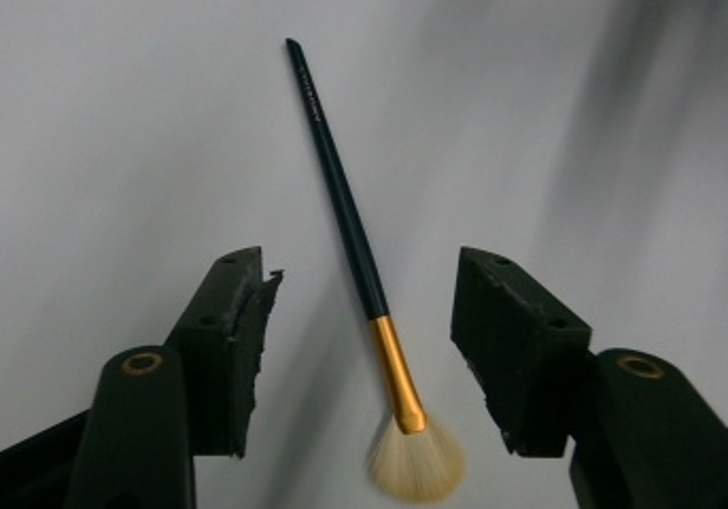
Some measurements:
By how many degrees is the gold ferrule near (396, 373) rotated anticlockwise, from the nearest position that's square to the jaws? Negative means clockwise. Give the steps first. Ends: upper (380, 318); lower (413, 433)
Axis, lower to upper (right, down, forward): x=-0.27, y=-0.94, z=0.19
Fingers: x=-0.09, y=-0.32, z=0.94
Result: 17
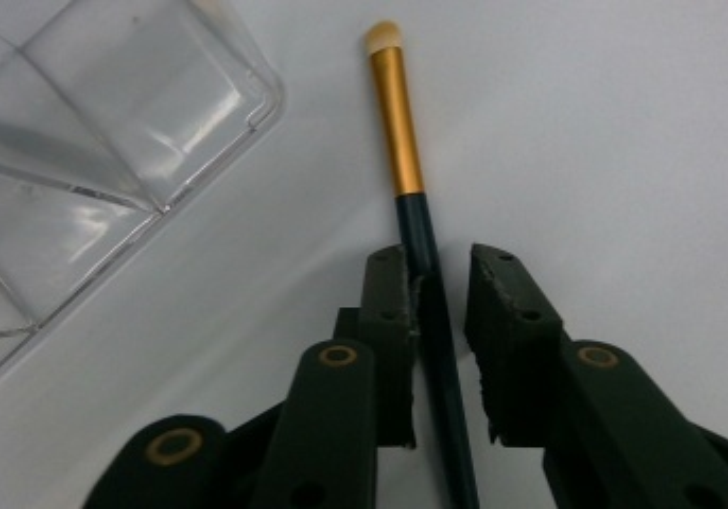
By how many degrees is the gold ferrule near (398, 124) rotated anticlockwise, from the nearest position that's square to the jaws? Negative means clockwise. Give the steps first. Ends: upper (384, 48); lower (410, 193)
Axis, lower to upper (right, down, forward): x=-0.17, y=-0.98, z=0.05
Fingers: x=0.07, y=-0.32, z=0.95
Result: 11
